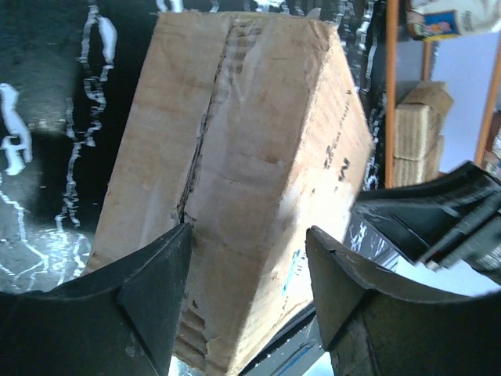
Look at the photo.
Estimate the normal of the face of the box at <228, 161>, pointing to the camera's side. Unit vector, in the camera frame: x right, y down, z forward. [-0.38, -0.02, -0.92]
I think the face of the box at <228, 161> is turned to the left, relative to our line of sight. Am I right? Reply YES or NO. YES
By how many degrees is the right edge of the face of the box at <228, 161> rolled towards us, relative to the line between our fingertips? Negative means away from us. 23
